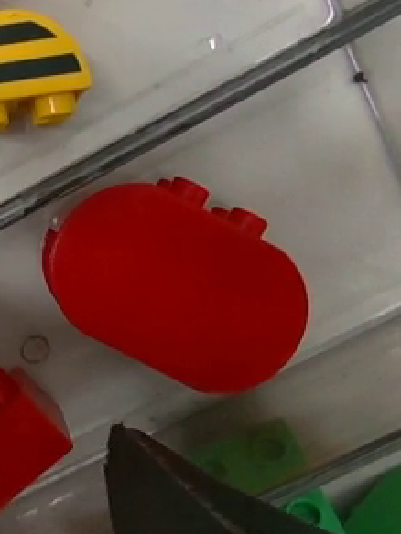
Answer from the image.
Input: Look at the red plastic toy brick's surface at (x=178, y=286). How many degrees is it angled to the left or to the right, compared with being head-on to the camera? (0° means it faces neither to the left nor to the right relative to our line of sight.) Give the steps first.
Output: Normal (right, down, forward): x=0.27, y=0.09, z=-0.96
Result: to the right by 14°
